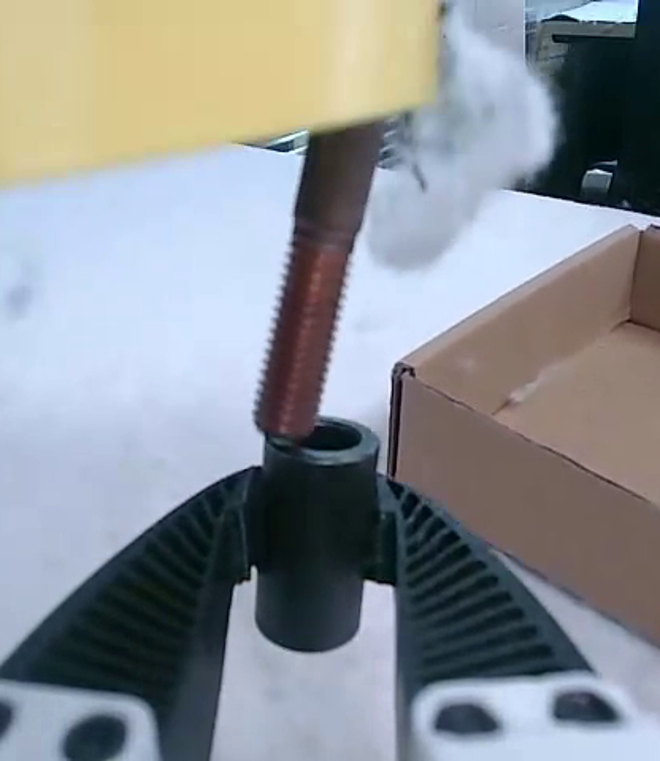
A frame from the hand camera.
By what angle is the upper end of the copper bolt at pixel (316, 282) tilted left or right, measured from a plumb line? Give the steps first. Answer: Ends: upper (350, 117); lower (284, 437)
Axis, lower to upper (right, down, forward): x=0.21, y=-0.95, z=-0.22
Up: x=-0.04, y=-0.85, z=-0.53
Result: right by 15 degrees
